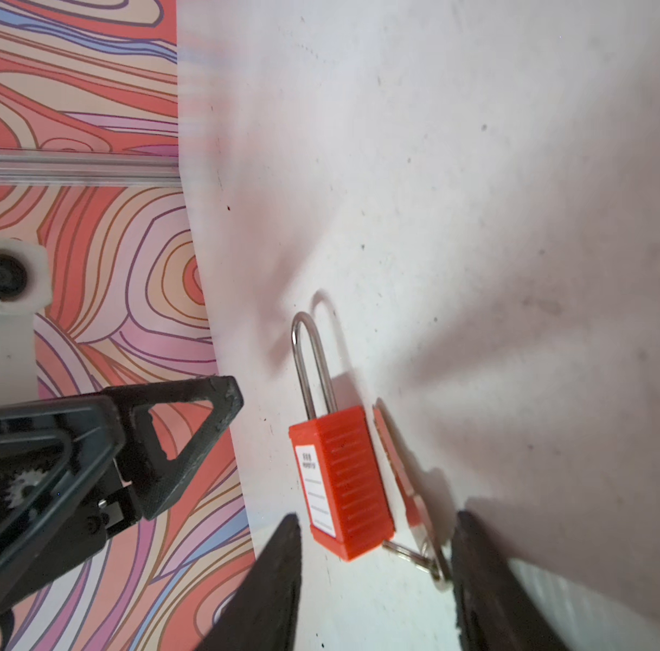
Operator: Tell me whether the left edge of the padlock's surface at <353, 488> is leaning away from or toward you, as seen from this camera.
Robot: Toward
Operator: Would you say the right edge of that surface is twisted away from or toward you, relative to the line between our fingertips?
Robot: Away
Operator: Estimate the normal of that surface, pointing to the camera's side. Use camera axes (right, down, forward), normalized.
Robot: [0.25, -0.25, -0.93]
